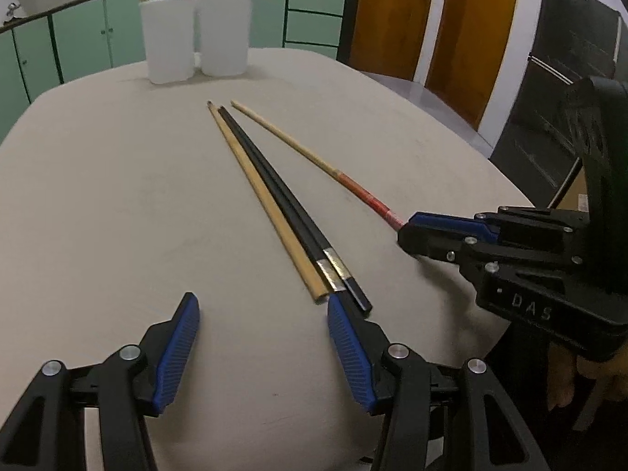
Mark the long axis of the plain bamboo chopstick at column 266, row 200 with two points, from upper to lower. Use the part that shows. column 208, row 101 and column 323, row 299
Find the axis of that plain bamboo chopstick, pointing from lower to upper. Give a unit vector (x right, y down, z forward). x=-0.47, y=-0.72, z=0.52
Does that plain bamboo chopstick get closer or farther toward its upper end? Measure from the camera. Farther
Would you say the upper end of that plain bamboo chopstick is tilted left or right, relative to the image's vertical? Left
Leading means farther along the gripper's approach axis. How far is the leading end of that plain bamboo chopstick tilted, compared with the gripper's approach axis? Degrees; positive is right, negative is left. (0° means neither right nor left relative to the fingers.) -24
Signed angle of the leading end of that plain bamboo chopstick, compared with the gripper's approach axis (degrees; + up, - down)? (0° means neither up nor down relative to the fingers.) 33
